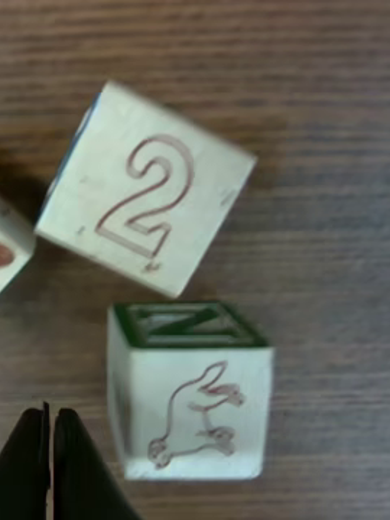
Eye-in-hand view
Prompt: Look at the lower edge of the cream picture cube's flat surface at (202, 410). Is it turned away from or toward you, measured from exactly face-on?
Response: away

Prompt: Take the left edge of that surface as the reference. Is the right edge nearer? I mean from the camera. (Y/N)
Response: N

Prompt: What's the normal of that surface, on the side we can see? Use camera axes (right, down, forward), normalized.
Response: x=0.26, y=0.21, z=-0.94

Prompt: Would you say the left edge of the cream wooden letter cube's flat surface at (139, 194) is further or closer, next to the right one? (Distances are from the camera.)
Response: closer

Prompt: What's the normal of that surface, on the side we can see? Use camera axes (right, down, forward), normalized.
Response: x=0.27, y=0.25, z=-0.93

